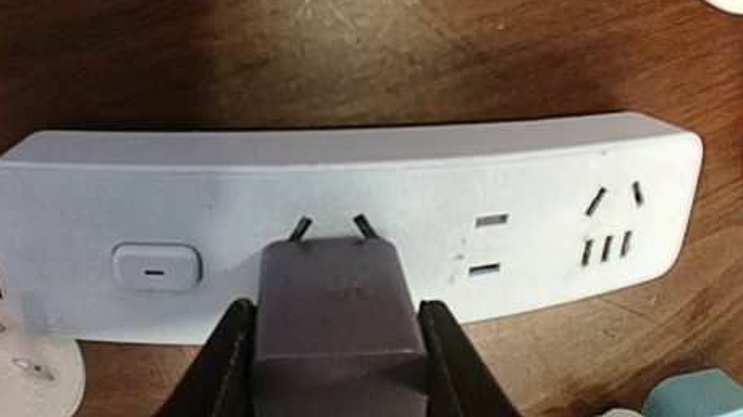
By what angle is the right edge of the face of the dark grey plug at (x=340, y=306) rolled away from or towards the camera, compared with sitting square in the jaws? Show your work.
Normal (right, down, forward): x=0.03, y=-0.88, z=-0.47
Line between the fingertips: x=1.00, y=0.00, z=0.06
Result: Away from the camera by 1°.
